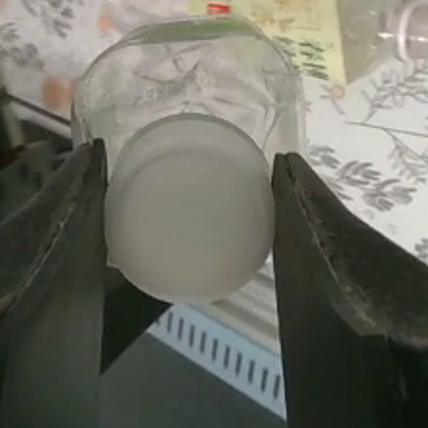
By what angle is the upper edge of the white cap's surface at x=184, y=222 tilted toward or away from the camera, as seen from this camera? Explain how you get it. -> Normal (right, down, forward): (0.04, 0.30, -0.95)
Result: 18° toward.
